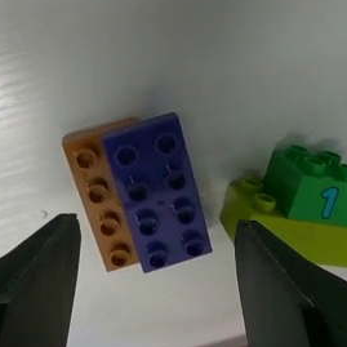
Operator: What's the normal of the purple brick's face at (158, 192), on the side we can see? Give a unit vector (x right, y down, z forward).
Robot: x=0.19, y=0.33, z=-0.93
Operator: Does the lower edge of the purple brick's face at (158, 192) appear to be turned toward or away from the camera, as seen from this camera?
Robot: Away.
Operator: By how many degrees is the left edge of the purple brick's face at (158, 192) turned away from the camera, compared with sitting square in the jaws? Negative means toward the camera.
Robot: -9
